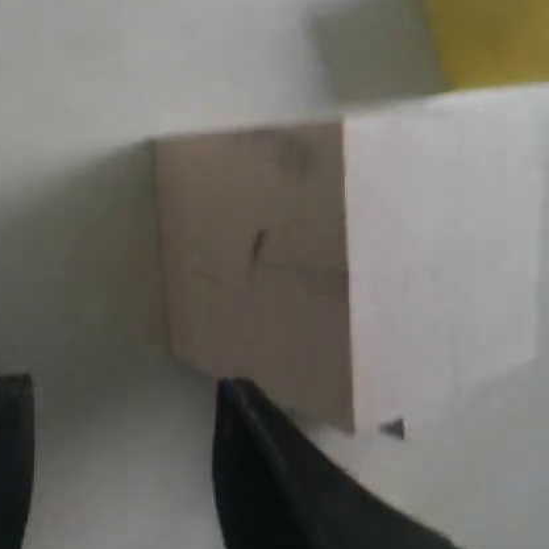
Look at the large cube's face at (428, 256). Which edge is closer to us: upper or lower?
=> upper
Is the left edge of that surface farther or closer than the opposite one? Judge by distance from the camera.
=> closer
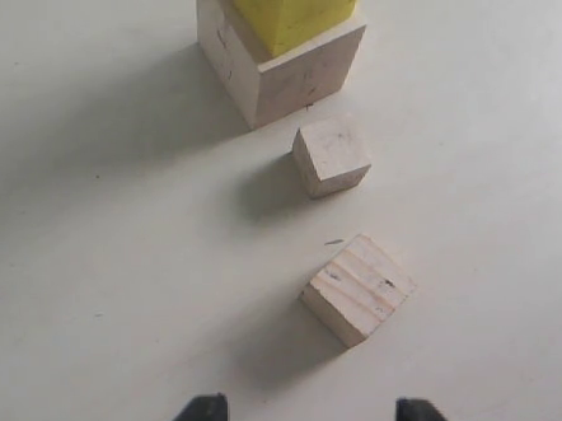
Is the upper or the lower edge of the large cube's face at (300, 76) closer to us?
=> upper
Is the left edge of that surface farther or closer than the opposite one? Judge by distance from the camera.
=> closer
